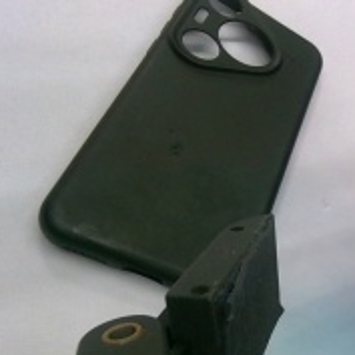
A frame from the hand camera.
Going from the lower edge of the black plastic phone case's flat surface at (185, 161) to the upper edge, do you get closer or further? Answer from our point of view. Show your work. Normal (right, down, forward): (0.19, -0.47, -0.86)
Result: Further.
